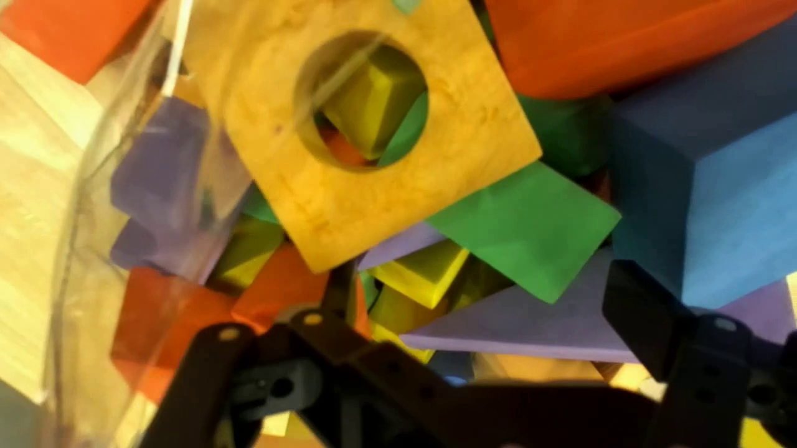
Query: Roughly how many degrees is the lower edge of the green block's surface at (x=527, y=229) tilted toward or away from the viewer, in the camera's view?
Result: away by 15°
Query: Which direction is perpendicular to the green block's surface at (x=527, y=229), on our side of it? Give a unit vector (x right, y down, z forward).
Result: [-0.16, 0.24, -0.96]
